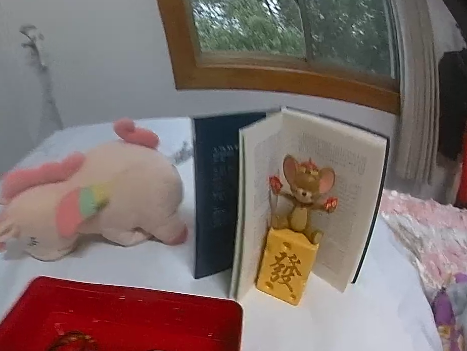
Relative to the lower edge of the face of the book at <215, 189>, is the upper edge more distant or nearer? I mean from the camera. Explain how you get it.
Normal (right, down, forward): (0.49, 0.36, -0.80)
Result: nearer
